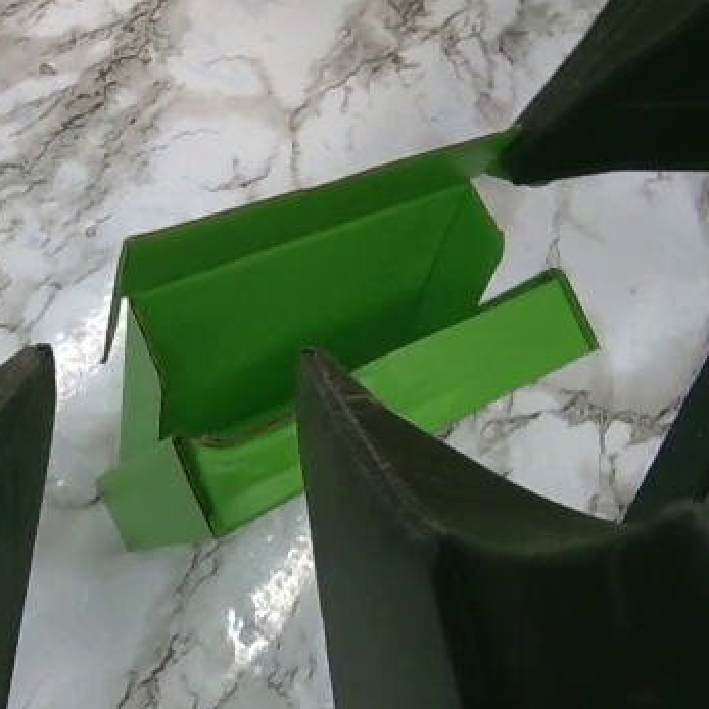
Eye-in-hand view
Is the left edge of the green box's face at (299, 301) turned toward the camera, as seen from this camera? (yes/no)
yes

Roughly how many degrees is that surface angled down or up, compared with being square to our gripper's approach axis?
up by 3°

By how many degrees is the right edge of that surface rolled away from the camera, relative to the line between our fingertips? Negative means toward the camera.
31

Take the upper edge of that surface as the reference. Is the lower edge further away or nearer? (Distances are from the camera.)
further away

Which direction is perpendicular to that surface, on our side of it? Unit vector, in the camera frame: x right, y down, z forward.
[0.60, 0.68, -0.41]

